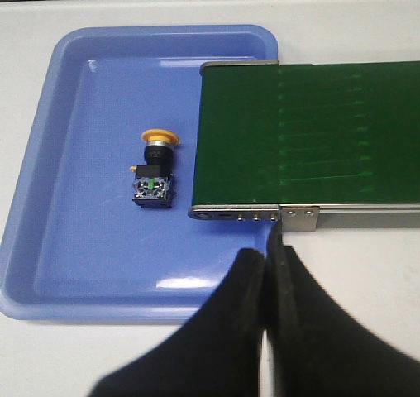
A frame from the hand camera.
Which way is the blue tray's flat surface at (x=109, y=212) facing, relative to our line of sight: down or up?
up
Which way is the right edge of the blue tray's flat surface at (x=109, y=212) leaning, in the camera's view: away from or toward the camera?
toward
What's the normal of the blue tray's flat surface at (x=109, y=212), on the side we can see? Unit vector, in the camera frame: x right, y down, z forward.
[-0.17, -0.36, -0.92]
